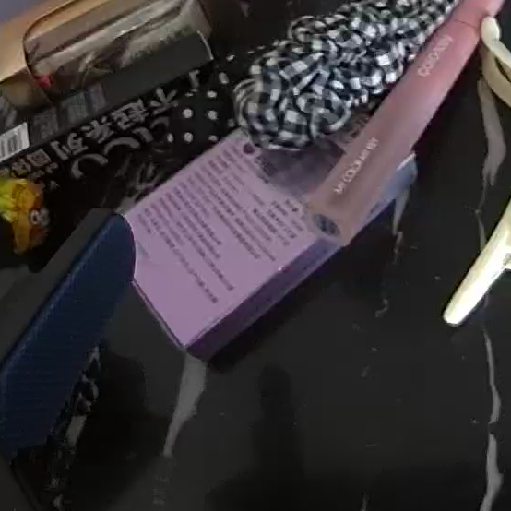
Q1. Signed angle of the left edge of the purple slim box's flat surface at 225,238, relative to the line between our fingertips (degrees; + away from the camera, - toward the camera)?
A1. 6

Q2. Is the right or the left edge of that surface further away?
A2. the left edge

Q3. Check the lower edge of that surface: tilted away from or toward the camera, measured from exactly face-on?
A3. toward the camera

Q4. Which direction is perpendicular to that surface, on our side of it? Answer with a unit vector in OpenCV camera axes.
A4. (-0.26, -0.41, -0.87)

